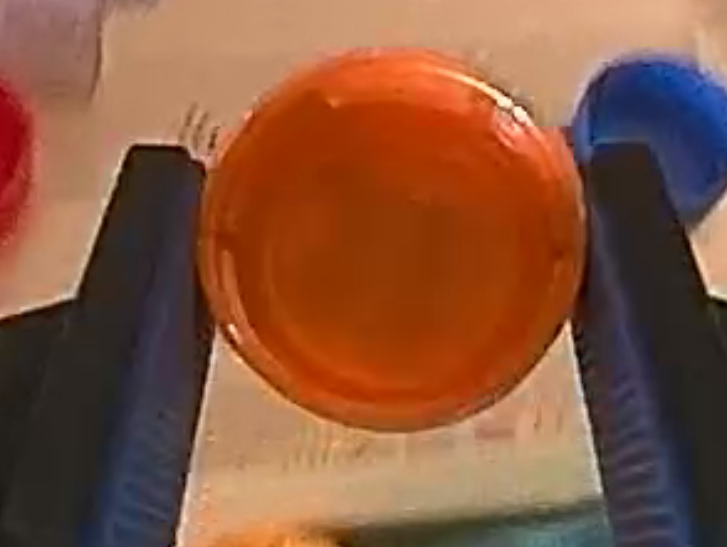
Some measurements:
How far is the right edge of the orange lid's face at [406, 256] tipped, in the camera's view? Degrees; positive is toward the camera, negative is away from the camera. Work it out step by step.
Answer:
Normal (right, down, forward): x=-0.05, y=0.23, z=-0.97
Result: 1
